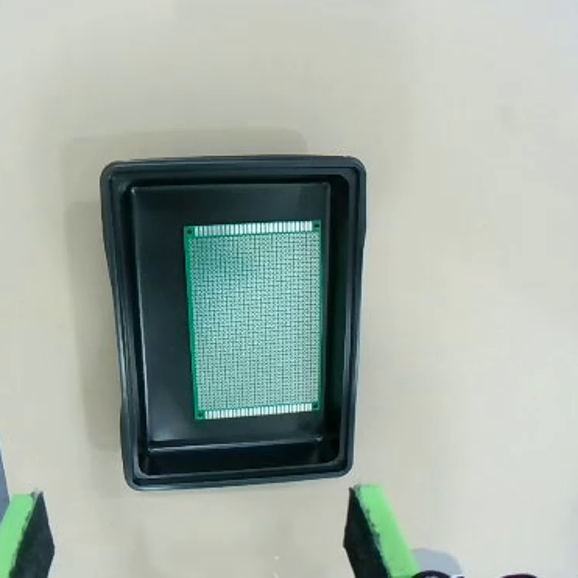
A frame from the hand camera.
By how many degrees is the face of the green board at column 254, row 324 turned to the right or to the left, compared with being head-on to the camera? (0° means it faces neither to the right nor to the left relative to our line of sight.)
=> Right by 9°
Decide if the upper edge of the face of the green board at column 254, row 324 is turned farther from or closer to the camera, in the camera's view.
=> Closer
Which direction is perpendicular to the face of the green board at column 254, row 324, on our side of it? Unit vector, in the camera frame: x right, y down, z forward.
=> (0.21, 0.22, -0.95)
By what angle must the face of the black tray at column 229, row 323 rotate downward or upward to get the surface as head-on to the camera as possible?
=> Turn it up by 16°
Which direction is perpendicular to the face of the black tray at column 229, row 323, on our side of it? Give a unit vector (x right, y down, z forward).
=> (0.21, 0.22, -0.95)
